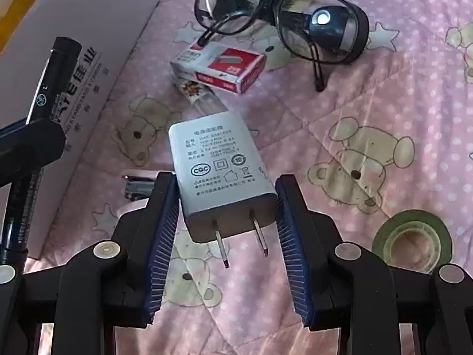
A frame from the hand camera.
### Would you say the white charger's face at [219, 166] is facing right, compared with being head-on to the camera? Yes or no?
No

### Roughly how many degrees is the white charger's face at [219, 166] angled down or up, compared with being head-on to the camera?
Up by 40°

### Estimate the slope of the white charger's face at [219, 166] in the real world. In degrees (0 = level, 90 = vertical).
24°

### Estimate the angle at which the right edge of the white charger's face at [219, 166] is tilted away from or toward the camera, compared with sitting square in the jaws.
Toward by 8°

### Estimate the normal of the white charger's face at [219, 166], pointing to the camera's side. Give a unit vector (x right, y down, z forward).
[-0.11, -0.61, -0.79]

